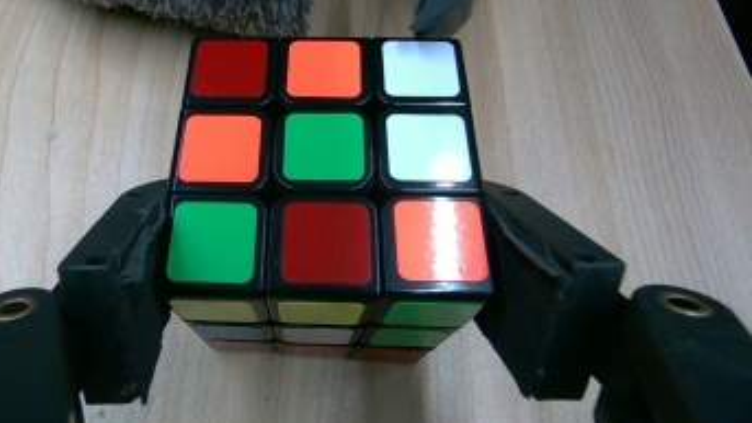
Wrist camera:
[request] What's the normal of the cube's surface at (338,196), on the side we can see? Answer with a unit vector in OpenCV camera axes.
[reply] x=0.13, y=-0.42, z=-0.90
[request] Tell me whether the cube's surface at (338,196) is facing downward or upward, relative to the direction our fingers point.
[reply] up
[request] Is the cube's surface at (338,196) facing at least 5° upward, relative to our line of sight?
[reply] yes
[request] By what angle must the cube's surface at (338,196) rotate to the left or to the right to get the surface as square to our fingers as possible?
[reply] turn it right by 3°
